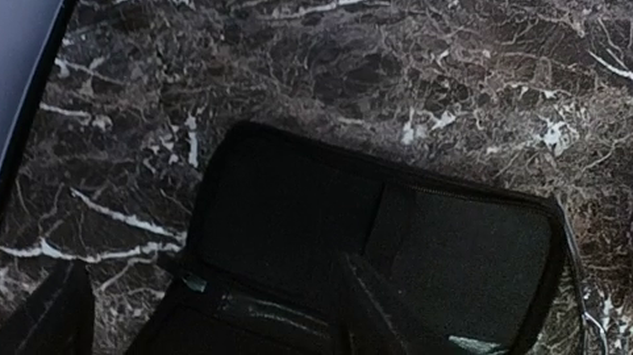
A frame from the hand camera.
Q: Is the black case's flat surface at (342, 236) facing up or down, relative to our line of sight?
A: Up.
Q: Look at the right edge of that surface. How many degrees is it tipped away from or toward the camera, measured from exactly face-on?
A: Away by 6°.
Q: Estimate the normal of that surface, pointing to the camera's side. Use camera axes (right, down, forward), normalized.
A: (0.04, -0.31, -0.95)
